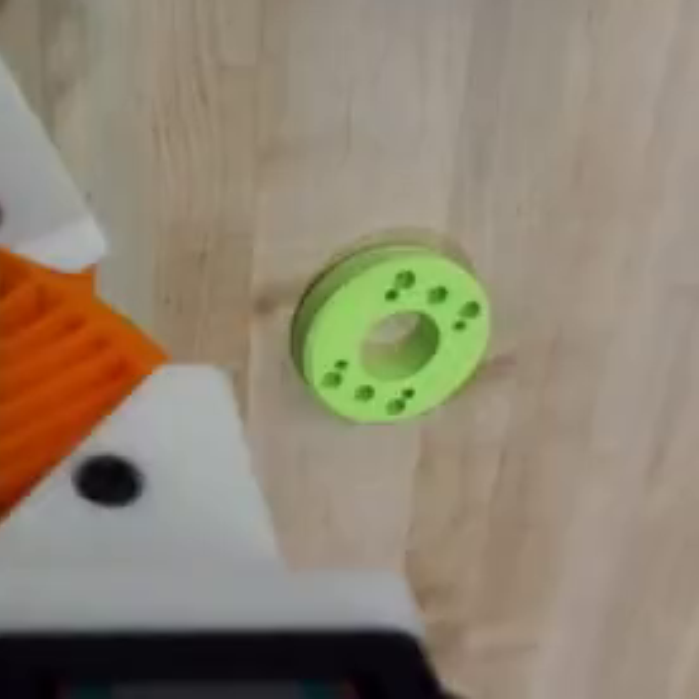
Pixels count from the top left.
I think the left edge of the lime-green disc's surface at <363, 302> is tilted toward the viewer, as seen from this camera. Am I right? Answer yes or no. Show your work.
Normal (right, down, forward): x=0.41, y=0.49, z=-0.77
Result: Yes
